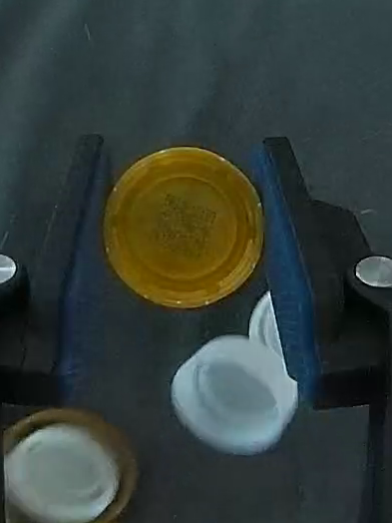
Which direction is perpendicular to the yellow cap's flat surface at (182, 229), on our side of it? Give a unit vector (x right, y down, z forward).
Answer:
[-0.03, 0.10, -0.99]
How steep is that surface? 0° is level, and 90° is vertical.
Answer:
6°
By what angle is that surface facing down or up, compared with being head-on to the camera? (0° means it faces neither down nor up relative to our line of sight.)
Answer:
3° down
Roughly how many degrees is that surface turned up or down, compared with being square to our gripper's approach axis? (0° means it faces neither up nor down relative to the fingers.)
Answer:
35° up
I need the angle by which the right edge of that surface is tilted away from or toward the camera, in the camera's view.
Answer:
3° toward the camera
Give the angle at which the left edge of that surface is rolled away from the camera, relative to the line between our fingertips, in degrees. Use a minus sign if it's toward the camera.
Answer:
4
